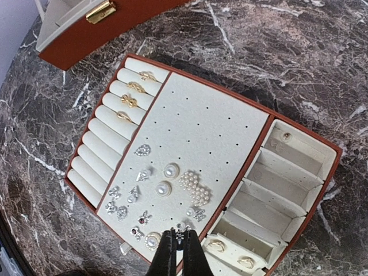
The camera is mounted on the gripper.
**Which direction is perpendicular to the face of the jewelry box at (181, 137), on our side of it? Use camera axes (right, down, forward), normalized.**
(-0.33, -0.18, -0.93)

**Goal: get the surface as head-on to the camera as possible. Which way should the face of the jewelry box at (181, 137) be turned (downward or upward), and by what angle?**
turn it 11° down

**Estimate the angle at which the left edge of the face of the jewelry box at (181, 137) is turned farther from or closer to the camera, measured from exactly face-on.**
20° farther

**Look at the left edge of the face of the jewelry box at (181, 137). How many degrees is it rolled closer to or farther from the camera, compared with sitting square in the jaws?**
20° farther

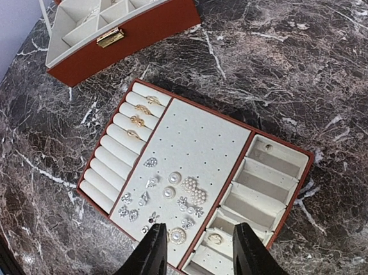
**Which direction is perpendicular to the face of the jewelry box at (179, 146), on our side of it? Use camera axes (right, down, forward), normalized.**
(-0.33, -0.26, -0.91)

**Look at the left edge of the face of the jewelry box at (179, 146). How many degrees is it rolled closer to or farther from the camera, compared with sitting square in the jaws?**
15° farther

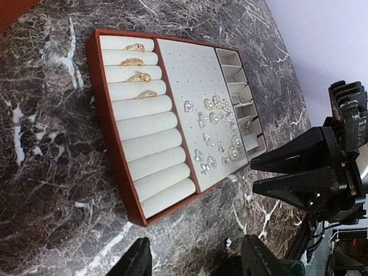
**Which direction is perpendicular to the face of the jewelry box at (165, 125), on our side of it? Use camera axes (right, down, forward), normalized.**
(0.64, -0.17, -0.74)

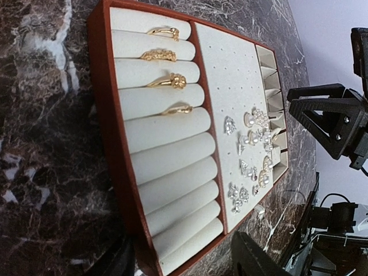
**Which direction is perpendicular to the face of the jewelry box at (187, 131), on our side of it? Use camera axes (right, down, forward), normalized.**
(0.68, -0.02, -0.74)

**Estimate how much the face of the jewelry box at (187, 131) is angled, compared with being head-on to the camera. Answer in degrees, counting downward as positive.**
-3

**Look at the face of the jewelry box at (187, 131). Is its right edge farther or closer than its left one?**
farther

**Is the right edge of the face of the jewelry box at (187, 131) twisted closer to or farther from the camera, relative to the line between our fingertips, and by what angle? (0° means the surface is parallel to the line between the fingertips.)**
42° farther

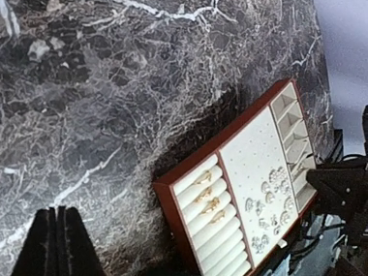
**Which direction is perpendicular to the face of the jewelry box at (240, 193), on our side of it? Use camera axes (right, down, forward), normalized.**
(0.63, 0.01, -0.78)

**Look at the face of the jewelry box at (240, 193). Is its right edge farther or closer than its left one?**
farther

